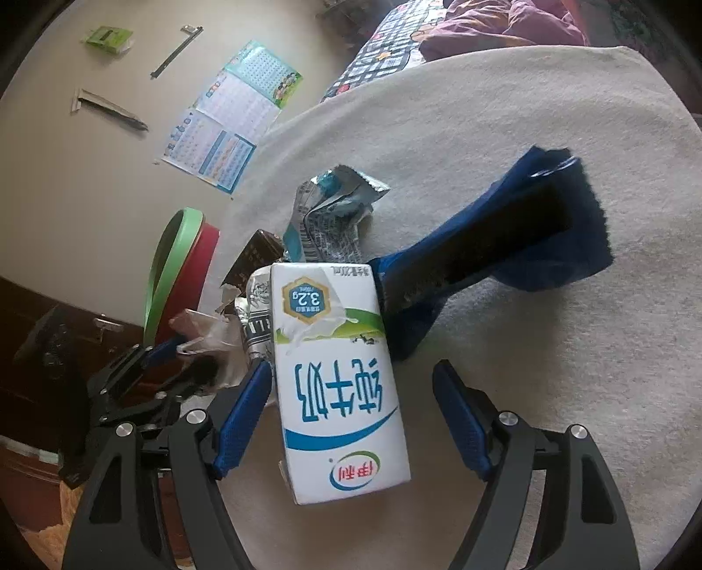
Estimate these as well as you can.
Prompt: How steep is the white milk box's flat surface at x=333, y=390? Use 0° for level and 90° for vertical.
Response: 49 deg

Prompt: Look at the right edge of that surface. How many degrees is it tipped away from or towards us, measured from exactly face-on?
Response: 9 deg away

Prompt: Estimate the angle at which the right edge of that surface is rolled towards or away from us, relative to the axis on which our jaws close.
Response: 13 deg away

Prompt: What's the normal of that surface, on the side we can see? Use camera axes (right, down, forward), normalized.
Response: (0.23, -0.40, -0.89)

